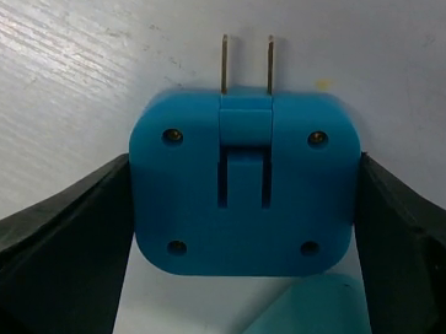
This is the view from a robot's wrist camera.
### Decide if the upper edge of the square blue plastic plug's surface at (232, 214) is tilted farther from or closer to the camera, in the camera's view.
closer

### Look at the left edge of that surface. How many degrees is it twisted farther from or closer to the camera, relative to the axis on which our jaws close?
2° closer

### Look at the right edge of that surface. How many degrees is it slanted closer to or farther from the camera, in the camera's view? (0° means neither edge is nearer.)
2° closer

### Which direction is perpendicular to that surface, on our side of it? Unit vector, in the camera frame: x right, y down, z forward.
(-0.05, 0.46, -0.89)

